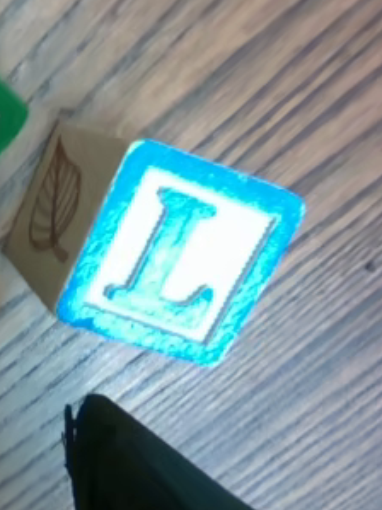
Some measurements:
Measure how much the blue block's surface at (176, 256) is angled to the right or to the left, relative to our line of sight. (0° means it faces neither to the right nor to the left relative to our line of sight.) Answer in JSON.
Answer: {"direction": "right", "degrees": 30}
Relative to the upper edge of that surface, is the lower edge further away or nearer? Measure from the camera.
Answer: further away
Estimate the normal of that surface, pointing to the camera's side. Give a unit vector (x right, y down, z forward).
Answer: [0.49, 0.32, -0.81]
